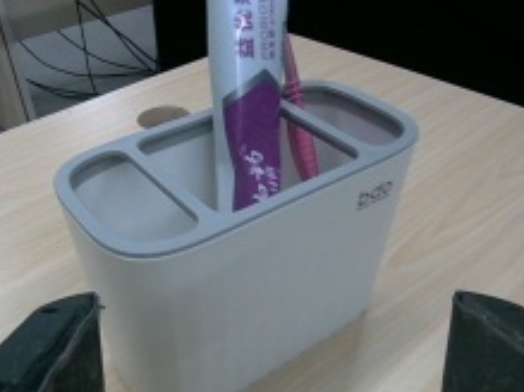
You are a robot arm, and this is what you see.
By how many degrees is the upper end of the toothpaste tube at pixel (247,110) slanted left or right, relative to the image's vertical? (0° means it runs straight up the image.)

0 degrees

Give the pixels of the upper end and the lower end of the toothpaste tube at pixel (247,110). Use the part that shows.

(246,0) and (247,209)

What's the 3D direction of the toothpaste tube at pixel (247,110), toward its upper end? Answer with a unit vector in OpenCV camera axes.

(0.00, -0.98, -0.19)

